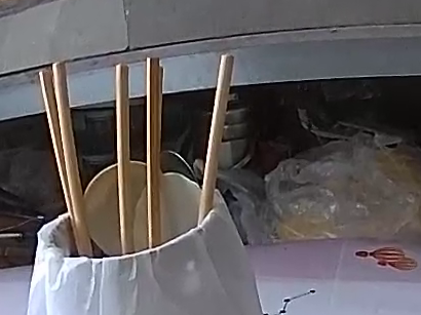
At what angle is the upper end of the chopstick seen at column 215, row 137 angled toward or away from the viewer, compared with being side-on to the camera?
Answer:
0 deg.
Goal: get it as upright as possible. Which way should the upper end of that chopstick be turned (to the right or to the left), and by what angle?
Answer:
Turn it 17 deg left.
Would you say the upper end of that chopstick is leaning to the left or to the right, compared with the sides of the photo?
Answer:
Right.
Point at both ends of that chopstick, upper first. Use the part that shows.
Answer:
column 228, row 53 and column 203, row 221
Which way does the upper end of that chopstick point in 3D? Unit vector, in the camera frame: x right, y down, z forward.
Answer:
(0.13, -0.99, -0.03)
